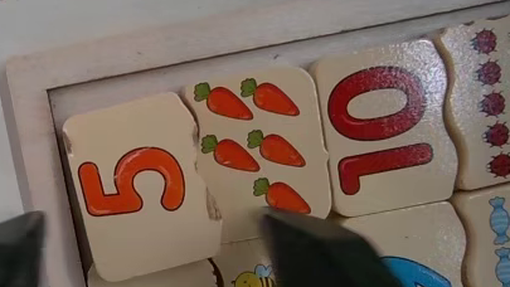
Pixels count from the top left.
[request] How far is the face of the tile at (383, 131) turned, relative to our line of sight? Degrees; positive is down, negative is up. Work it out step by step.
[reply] Normal (right, down, forward): [0.28, 0.01, -0.96]
Result: -1
